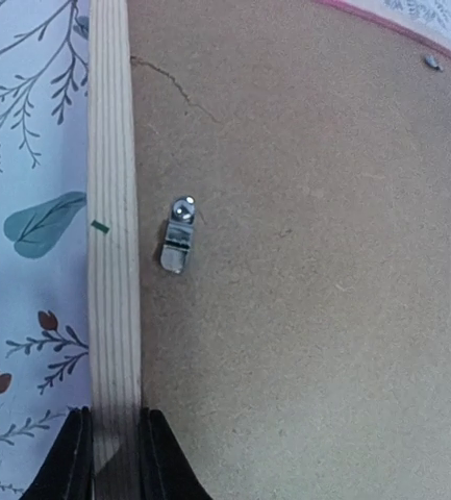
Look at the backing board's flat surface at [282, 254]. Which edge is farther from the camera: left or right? Right
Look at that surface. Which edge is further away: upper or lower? Upper
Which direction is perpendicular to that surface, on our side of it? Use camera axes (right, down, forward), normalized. [0.31, -0.14, -0.94]
